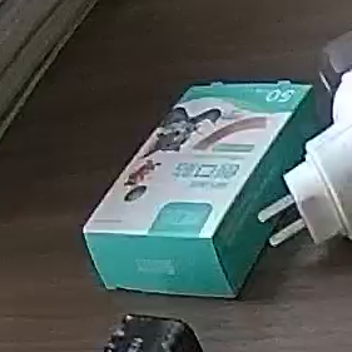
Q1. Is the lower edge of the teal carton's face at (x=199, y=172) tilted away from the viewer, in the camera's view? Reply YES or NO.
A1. NO

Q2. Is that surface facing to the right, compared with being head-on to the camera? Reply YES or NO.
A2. NO

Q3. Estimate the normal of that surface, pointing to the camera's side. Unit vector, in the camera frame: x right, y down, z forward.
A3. [-0.34, -0.79, -0.51]

